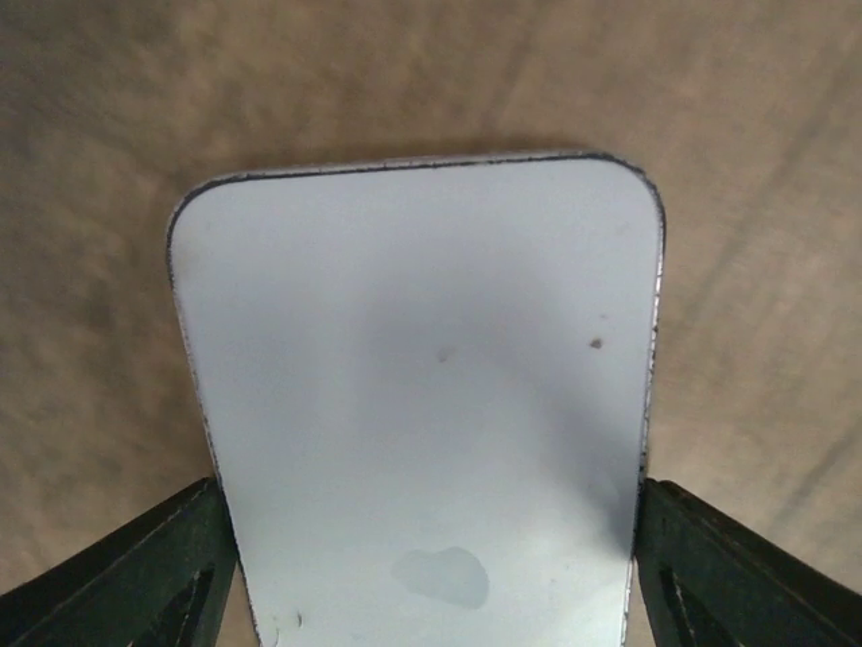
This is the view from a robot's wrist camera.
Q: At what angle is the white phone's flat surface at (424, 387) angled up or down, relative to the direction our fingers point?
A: 8 degrees up
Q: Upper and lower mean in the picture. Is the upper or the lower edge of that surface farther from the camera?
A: lower
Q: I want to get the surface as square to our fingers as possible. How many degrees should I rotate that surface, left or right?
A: turn it 2 degrees left
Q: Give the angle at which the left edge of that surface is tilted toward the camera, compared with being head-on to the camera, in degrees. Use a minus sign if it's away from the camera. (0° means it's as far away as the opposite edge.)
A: 1
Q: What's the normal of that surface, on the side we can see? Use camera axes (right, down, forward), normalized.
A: [0.03, 0.30, -0.95]
